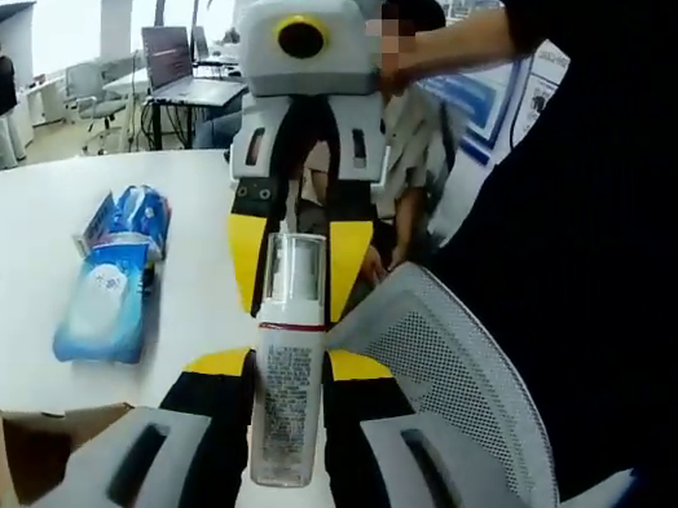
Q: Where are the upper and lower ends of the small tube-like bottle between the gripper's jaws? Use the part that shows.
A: (296,234) and (279,486)
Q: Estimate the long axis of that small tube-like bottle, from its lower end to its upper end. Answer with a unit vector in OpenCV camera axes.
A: (-0.02, -0.92, 0.39)
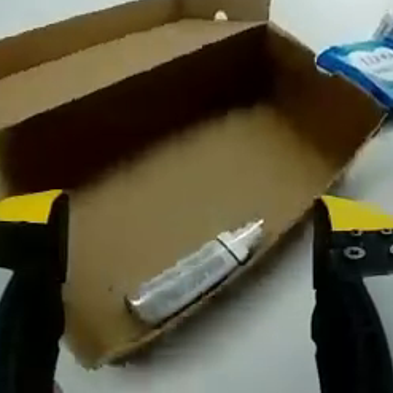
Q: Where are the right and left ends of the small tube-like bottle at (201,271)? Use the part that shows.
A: (263,222) and (134,314)
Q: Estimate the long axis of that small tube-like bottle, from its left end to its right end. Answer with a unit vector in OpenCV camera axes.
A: (0.75, -0.51, 0.42)
